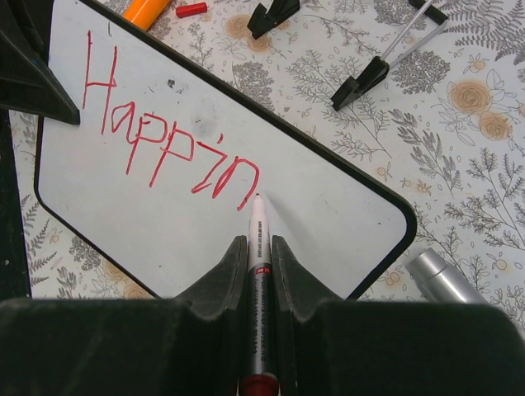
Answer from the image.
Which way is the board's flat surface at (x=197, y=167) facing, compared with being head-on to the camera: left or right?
Left.

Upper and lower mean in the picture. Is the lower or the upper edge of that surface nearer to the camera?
Upper.

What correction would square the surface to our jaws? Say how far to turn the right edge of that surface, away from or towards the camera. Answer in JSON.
{"turn": "away", "degrees": 22}

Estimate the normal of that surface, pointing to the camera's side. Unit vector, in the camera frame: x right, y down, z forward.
x=-0.38, y=0.33, z=-0.86

